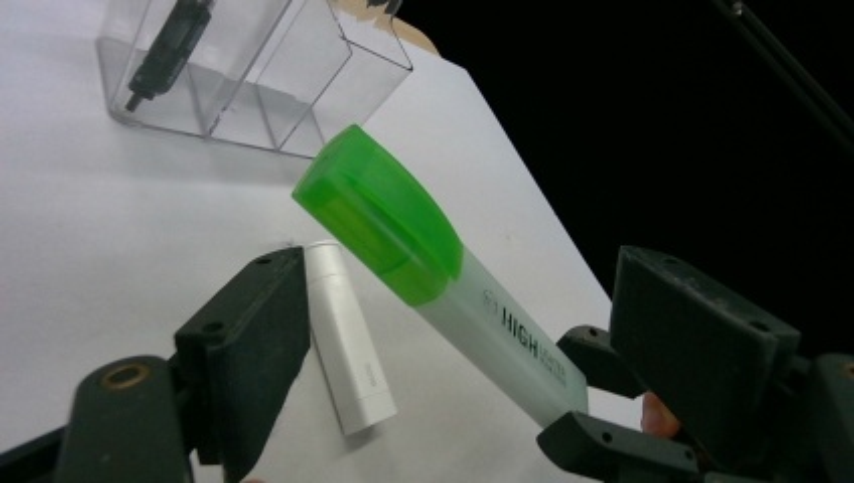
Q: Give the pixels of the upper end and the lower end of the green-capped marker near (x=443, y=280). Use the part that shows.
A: (x=318, y=151) and (x=578, y=418)
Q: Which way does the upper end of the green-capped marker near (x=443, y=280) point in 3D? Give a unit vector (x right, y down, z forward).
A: x=-0.57, y=-0.61, z=-0.56
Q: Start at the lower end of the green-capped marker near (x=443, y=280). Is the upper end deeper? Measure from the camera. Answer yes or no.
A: No.
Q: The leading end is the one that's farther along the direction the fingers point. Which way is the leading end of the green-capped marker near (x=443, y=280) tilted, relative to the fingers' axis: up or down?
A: Down.
